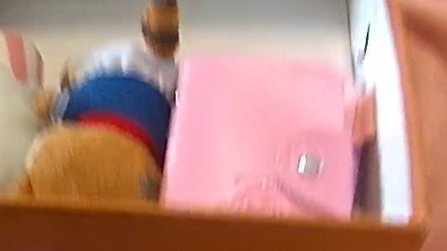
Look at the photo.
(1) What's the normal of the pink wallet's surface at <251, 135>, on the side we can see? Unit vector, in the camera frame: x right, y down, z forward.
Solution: x=-0.08, y=-0.52, z=-0.85
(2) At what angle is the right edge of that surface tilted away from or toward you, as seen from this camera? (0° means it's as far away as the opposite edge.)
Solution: toward by 3 degrees
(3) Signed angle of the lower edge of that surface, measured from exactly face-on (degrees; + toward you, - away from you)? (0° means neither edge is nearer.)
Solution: 30
